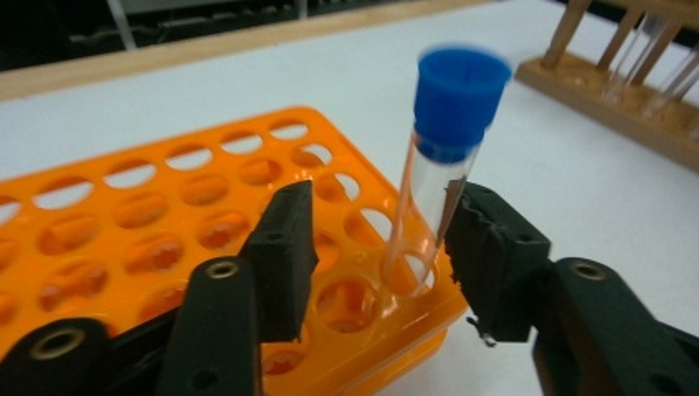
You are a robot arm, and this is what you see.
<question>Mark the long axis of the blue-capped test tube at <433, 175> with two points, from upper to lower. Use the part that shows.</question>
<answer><472, 48> and <397, 293></answer>
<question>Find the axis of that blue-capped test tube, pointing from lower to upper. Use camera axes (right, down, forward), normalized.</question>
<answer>x=0.04, y=-0.66, z=-0.75</answer>
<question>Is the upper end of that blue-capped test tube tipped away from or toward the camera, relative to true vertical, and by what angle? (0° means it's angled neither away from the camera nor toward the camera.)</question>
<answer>3 deg toward</answer>
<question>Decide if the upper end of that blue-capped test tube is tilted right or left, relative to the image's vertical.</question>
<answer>Right</answer>
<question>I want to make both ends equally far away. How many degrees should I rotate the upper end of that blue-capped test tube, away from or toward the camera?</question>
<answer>Turn it 49 deg away from the camera</answer>
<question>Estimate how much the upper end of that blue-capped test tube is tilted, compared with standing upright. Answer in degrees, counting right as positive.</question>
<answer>0</answer>
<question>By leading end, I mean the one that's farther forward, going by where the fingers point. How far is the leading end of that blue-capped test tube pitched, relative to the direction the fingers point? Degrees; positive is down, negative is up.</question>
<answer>59</answer>
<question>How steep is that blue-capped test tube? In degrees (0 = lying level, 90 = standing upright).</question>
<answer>87 deg</answer>
